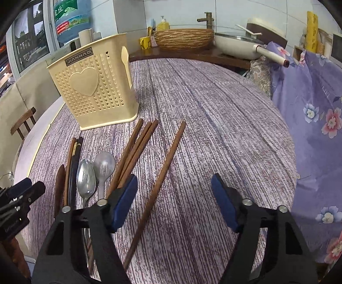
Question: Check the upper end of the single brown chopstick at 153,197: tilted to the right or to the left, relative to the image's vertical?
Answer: right

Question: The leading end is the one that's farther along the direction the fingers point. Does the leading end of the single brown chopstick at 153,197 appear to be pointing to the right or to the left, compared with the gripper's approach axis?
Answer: right

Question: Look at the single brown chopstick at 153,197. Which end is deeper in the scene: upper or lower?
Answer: upper

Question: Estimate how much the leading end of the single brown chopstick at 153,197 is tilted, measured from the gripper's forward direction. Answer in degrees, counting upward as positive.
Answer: 36

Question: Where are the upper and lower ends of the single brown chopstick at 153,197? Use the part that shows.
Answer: 184,121 and 123,269

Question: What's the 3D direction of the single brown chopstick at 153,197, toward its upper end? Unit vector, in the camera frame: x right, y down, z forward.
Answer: [0.33, -0.74, 0.59]

